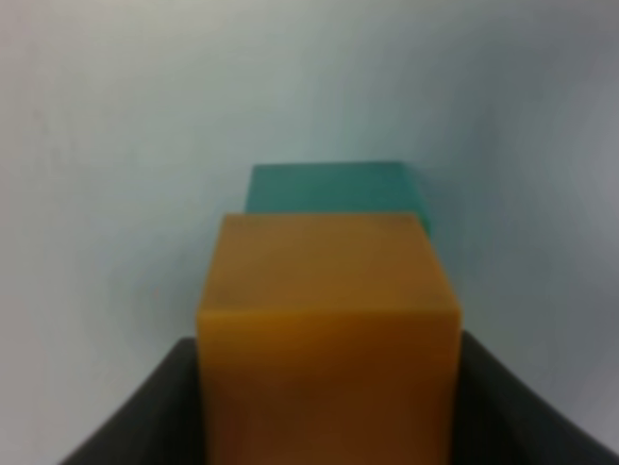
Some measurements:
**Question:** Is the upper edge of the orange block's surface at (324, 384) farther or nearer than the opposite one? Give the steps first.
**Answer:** Normal (right, down, forward): [0.05, 0.36, -0.93]
Result: nearer

